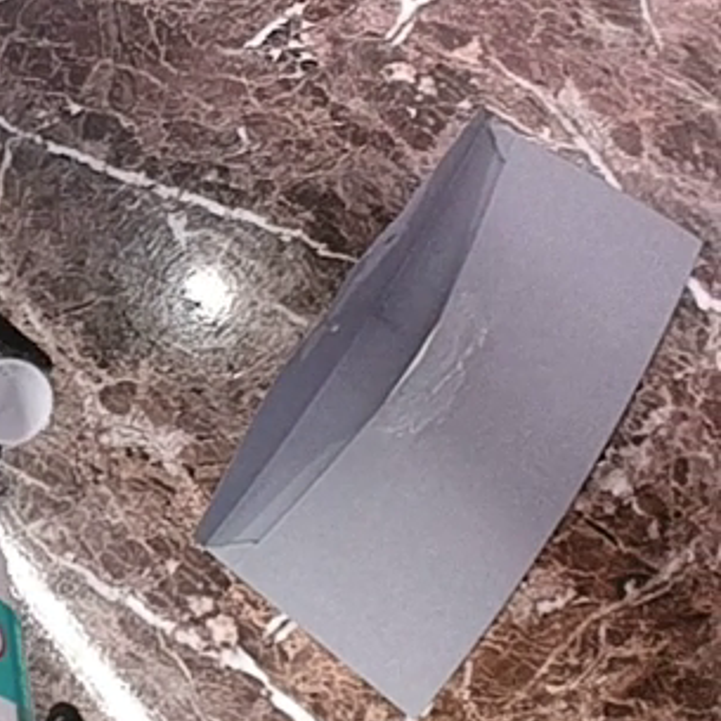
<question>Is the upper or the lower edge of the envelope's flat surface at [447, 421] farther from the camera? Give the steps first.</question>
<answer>Normal (right, down, forward): x=-0.06, y=-0.28, z=-0.96
Result: the upper edge</answer>
